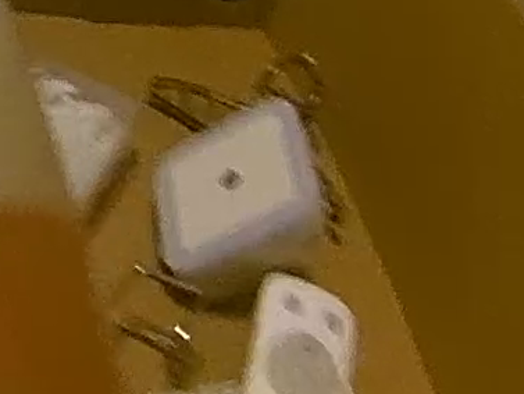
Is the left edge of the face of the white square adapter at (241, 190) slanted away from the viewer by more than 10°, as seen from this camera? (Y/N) Y
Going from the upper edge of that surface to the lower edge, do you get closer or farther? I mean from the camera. Closer.
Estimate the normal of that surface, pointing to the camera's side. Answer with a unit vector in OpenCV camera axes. (-0.26, -0.48, -0.84)
